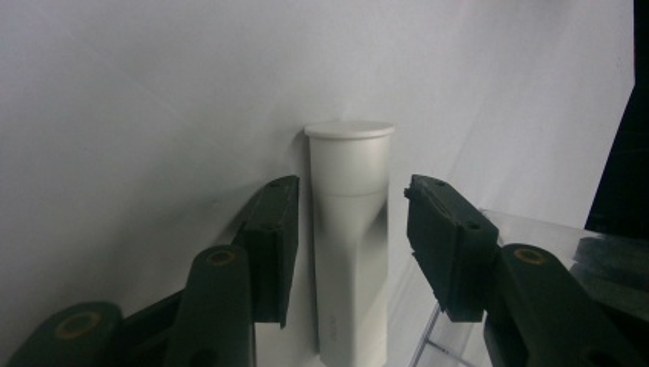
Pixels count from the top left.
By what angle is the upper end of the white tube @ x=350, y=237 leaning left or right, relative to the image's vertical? 2° left
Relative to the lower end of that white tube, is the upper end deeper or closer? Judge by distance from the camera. Closer
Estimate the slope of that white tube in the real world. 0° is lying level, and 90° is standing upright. 3°
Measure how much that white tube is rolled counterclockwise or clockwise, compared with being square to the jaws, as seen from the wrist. 3° counterclockwise
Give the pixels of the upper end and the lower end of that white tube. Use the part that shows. x=347, y=122 and x=354, y=366
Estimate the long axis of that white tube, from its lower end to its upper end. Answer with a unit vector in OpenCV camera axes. (-0.05, -0.95, -0.30)
